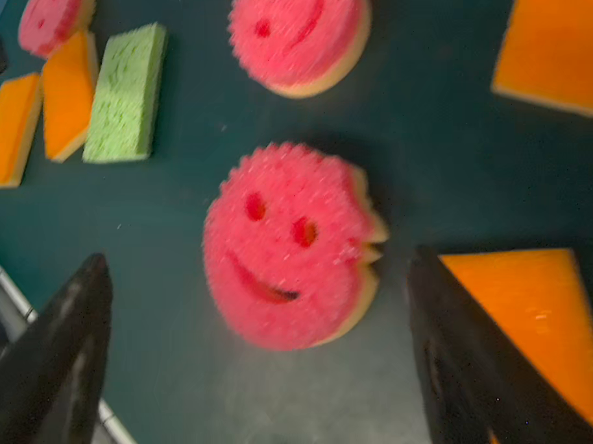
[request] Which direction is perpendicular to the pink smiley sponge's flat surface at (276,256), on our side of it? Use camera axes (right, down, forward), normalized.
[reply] (-0.47, -0.09, -0.88)
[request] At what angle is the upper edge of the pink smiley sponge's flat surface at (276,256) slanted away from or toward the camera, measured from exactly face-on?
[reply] 3 deg away from the camera.
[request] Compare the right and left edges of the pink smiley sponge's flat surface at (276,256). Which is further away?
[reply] The left edge.
